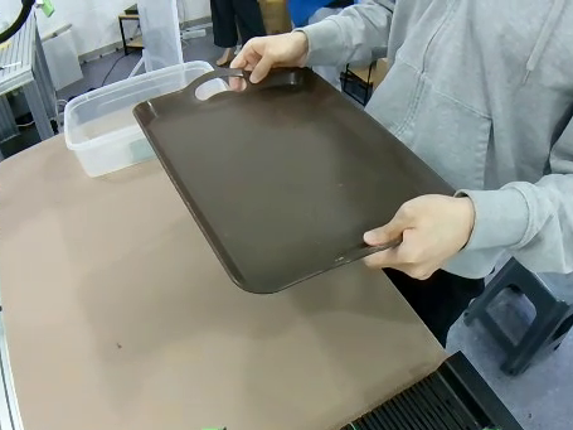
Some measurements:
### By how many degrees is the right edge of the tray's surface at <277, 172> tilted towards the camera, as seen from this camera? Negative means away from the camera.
-5

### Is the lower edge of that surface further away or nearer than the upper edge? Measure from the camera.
nearer

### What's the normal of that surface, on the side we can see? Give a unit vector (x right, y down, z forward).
[0.07, -0.70, -0.71]

